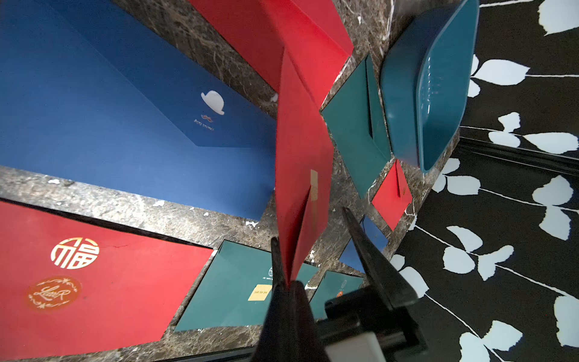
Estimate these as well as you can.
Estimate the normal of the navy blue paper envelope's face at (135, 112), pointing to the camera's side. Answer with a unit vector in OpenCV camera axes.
(0.61, 0.37, -0.70)
